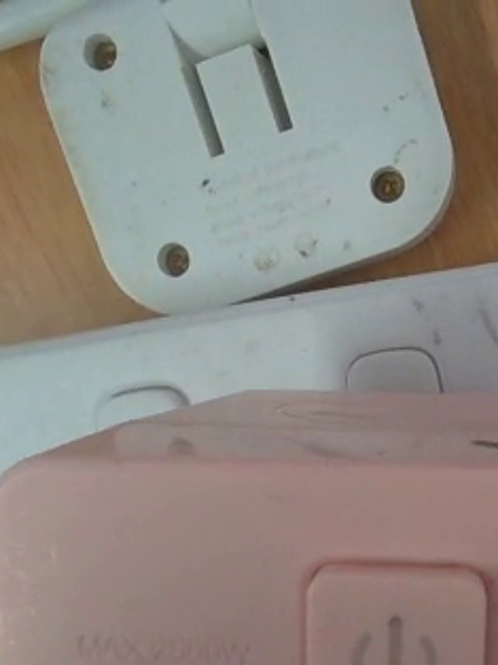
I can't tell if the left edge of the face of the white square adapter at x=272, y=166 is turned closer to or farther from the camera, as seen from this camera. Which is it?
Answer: Farther from the camera
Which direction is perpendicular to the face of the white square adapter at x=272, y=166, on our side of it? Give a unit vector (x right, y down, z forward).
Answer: x=-0.26, y=0.02, z=-0.96
